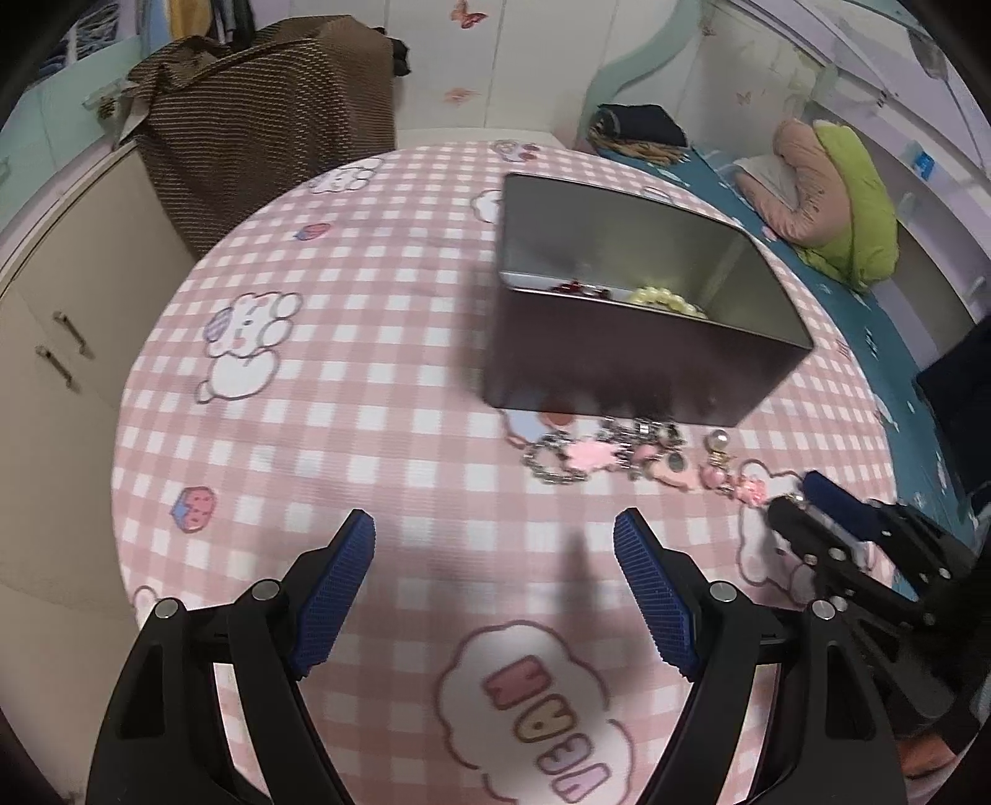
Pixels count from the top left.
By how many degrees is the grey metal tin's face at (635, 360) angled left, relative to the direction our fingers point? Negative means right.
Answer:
3
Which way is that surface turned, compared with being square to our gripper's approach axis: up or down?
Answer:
down
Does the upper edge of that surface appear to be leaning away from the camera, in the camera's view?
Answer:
no
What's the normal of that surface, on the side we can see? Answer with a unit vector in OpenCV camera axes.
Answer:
[-0.04, 0.84, -0.54]
